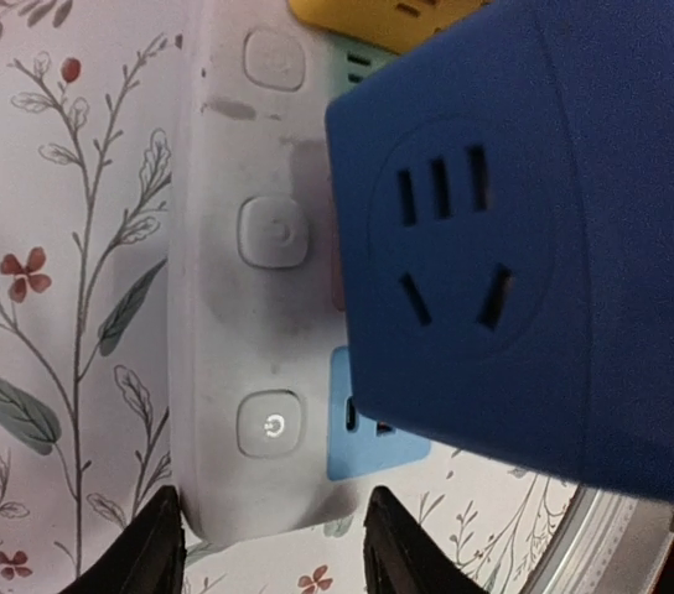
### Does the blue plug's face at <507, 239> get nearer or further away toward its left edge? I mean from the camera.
Further away

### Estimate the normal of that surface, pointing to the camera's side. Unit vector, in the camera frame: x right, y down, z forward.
[-0.82, 0.10, -0.57]

